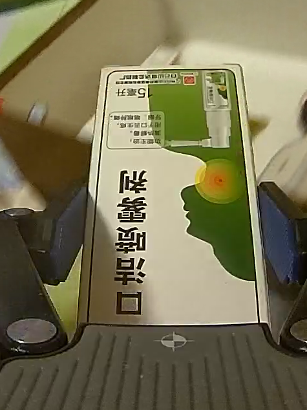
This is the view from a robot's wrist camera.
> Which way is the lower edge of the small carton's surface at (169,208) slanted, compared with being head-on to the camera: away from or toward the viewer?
toward
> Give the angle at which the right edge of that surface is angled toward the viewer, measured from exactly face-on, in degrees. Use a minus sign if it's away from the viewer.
2
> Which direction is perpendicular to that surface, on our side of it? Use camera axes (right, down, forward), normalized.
[-0.05, -0.44, -0.89]
